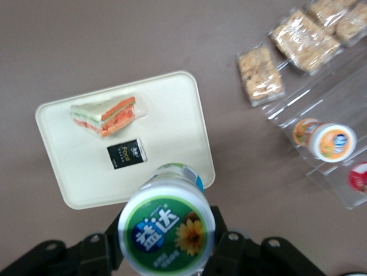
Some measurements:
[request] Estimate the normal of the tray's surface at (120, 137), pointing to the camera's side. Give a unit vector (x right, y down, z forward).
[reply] [-0.10, 0.20, -0.97]
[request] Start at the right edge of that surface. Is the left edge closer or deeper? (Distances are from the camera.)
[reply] deeper
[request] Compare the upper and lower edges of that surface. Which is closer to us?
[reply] upper
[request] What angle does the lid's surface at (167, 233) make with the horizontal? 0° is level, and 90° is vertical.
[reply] 13 degrees
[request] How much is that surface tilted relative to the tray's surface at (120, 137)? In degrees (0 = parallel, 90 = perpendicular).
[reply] 13 degrees
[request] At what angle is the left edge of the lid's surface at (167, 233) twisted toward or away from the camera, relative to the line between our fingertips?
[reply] 0 degrees
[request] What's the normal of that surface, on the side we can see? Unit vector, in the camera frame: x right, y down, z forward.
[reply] [-0.02, 0.00, -1.00]
